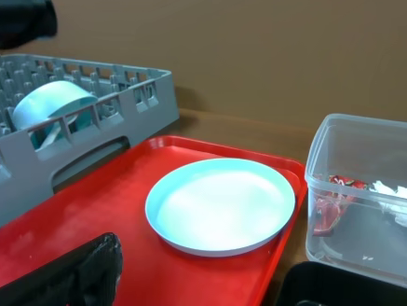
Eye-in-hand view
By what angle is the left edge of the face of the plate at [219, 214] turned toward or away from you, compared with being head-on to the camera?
away by 5°

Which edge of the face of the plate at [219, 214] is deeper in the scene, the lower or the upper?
upper

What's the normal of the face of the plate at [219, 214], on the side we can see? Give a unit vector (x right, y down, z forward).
[-0.07, -0.87, -0.49]

